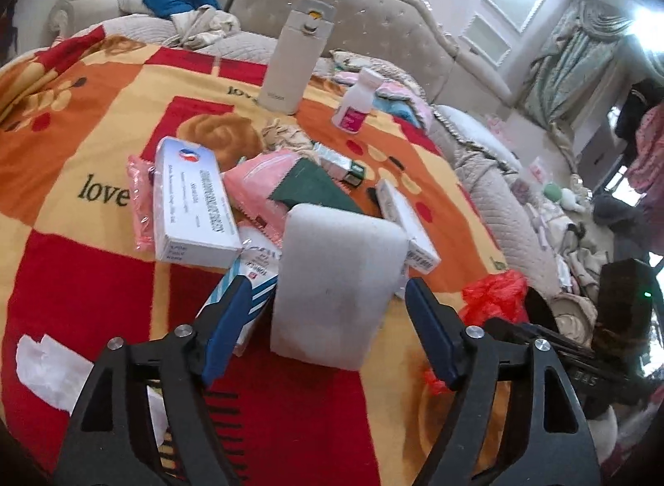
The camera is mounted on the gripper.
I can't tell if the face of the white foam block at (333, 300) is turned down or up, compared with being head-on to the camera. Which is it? down
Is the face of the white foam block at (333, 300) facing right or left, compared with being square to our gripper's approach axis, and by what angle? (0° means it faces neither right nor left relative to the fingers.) left by 7°
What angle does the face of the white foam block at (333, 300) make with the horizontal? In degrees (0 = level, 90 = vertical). 62°
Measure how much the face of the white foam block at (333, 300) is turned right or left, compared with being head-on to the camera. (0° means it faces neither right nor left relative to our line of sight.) left by 6°
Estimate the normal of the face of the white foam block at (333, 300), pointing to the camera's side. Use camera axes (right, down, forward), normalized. [-0.09, 0.30, -0.95]
